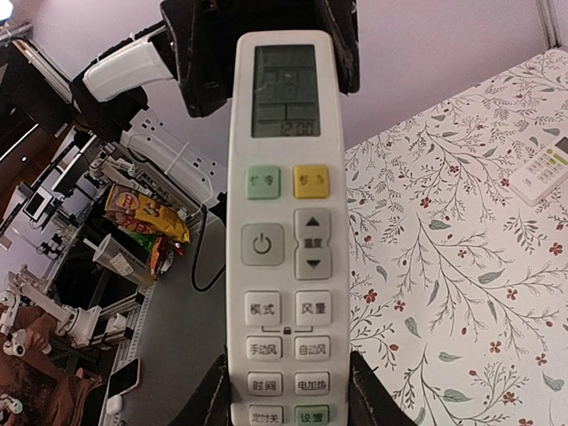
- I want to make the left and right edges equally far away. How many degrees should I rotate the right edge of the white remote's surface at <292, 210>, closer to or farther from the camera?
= 0°
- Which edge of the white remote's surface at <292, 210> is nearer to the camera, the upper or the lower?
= The lower edge
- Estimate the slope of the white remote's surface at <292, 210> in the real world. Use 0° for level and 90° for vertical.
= 49°
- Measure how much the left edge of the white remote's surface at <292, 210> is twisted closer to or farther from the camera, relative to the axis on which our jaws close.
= 1° farther from the camera
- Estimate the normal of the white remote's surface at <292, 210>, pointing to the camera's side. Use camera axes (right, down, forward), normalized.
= [-0.03, -0.16, -0.99]
